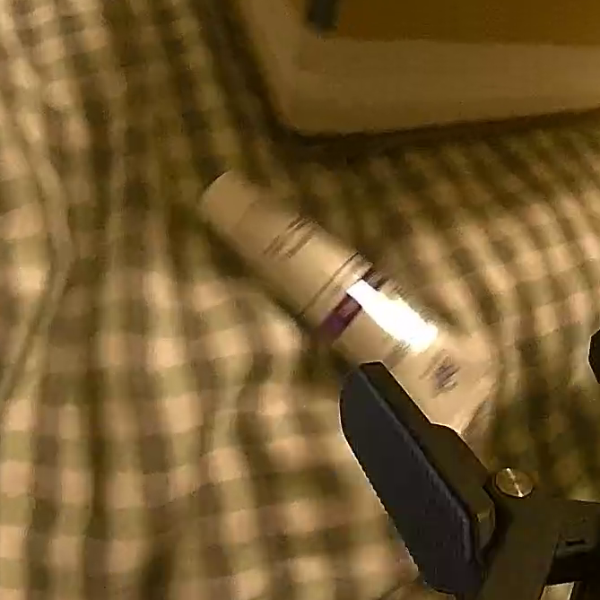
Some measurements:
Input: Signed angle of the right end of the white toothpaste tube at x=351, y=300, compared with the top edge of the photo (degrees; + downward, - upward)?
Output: 38
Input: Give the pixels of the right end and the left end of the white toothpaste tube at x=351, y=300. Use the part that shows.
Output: x=489, y=412 and x=206, y=190
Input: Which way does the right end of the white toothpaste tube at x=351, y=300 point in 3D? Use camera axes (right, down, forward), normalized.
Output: x=0.79, y=0.61, z=-0.07
